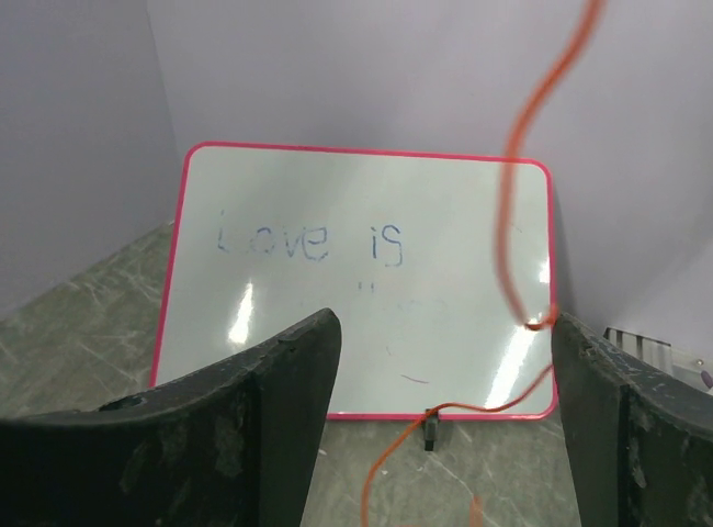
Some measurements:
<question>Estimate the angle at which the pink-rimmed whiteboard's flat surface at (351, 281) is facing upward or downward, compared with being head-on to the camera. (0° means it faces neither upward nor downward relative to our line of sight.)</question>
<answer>11° upward</answer>
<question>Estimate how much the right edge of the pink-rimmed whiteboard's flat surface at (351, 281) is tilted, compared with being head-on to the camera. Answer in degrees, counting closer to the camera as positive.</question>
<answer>7</answer>
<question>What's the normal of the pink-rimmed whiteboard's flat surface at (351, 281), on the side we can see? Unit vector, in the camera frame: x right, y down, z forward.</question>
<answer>[-0.11, -0.22, -0.97]</answer>
